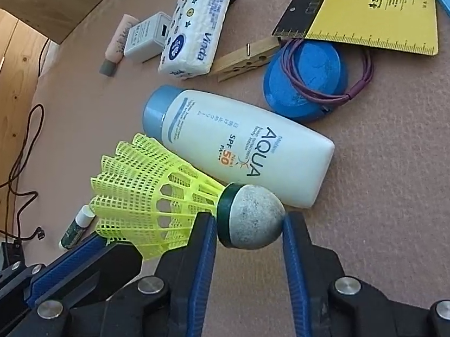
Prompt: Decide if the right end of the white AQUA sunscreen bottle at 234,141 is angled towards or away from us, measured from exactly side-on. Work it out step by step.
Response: Ends: right 324,177; left 145,104
Axis, left to right (right, down, forward): x=0.72, y=0.35, z=-0.60
Result: Towards.

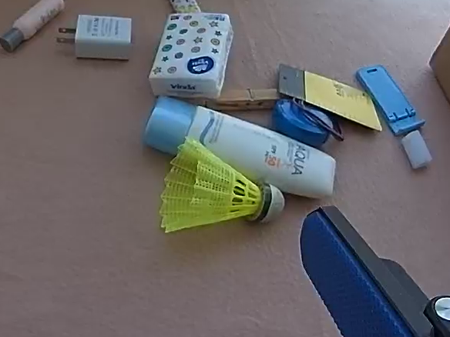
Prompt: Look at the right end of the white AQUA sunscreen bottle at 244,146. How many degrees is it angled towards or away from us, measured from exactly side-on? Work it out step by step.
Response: Ends: right 335,184; left 153,107
Axis, left to right (right, down, forward): x=0.91, y=0.40, z=0.08
Result: Away by 6°.

